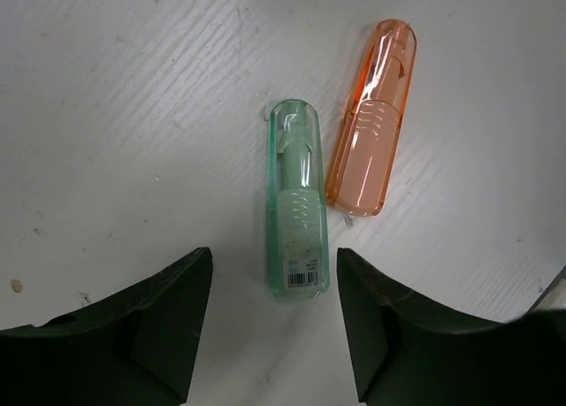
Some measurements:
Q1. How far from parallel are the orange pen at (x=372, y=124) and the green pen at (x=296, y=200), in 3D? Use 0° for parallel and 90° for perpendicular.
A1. 17°.

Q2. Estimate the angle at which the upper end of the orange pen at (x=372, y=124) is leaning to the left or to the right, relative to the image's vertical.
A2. Right by 15°.

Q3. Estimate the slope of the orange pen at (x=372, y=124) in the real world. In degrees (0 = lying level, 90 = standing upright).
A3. 1°.

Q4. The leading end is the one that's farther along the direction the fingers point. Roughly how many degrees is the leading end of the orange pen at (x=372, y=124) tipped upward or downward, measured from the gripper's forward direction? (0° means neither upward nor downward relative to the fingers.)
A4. Up by 43°.

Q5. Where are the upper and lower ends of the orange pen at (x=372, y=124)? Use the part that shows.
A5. (x=399, y=20) and (x=348, y=213)

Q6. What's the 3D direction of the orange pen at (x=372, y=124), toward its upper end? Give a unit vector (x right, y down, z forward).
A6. x=0.24, y=-0.97, z=-0.03

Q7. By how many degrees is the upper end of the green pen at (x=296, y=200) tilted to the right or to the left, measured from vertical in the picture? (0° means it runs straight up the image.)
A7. Left by 2°.

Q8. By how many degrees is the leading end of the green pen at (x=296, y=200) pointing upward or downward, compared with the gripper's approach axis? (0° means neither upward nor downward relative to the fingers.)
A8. Up by 44°.

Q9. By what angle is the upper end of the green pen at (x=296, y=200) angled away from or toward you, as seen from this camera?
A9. Toward by 2°.

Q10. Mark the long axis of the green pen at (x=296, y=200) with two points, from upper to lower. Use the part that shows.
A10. (x=292, y=100) and (x=300, y=298)

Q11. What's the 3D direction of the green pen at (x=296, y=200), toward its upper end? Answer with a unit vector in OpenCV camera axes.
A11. x=-0.04, y=-1.00, z=-0.04

